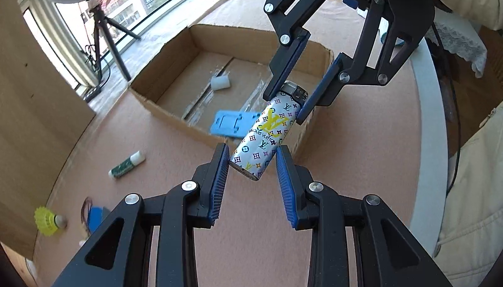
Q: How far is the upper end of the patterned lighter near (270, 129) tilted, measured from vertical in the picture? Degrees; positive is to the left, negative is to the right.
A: -33
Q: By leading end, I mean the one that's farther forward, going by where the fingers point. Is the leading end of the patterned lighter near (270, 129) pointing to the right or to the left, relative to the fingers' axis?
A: Right.
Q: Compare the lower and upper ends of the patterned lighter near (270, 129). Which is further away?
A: Upper.
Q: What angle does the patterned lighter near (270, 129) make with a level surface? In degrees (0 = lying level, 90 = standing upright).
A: 1°.
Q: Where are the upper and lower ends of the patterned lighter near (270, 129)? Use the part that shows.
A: (297, 85) and (241, 172)
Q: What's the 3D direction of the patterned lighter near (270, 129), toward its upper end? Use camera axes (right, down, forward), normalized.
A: (0.54, -0.79, 0.30)
